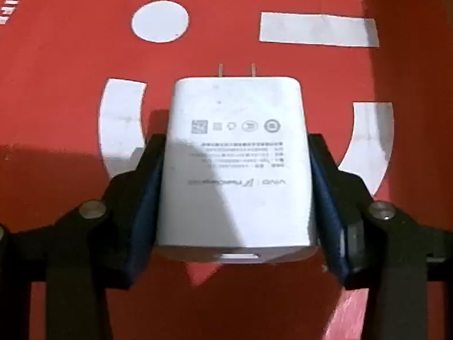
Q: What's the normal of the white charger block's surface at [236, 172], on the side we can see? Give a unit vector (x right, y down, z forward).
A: [-0.05, -0.40, -0.91]
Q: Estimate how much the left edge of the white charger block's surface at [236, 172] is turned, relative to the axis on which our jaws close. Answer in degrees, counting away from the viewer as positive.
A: 2
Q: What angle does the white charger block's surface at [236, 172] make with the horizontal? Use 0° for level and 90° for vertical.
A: 5°
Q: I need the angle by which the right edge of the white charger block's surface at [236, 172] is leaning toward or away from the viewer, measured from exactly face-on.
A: toward by 2°
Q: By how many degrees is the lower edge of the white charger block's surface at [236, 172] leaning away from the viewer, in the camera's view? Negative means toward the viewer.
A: -23
